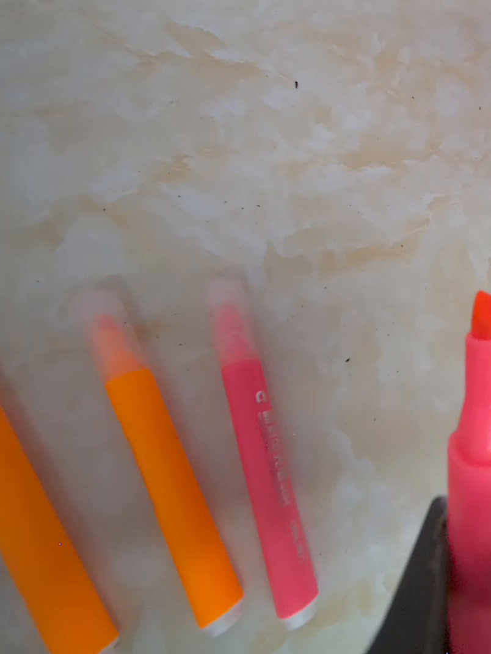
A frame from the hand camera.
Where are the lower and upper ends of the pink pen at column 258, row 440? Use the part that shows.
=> column 304, row 623 and column 218, row 276
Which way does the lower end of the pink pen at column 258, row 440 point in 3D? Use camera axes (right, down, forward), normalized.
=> (0.24, 0.93, -0.30)
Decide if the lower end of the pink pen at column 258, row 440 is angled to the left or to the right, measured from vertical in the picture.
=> To the right.
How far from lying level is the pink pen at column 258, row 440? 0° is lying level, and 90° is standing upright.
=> 2 degrees.
